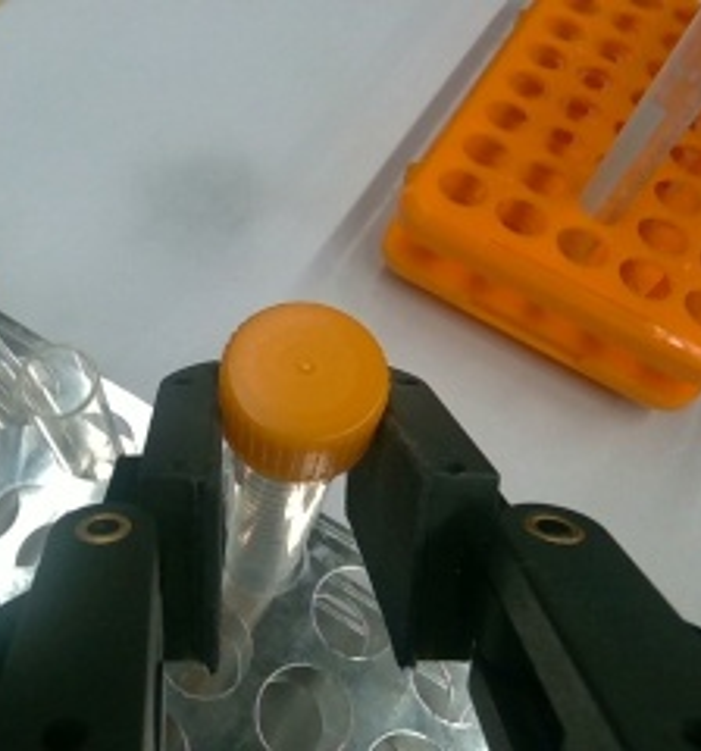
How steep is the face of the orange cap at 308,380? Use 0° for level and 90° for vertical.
5°

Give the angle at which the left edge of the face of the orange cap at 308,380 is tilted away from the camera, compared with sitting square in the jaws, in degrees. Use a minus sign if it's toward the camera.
-1

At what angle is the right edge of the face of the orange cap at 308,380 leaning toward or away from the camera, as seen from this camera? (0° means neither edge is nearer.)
Away by 8°

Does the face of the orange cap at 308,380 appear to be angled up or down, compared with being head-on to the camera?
Up

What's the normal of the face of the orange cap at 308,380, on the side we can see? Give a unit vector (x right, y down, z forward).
x=0.16, y=-0.55, z=-0.82

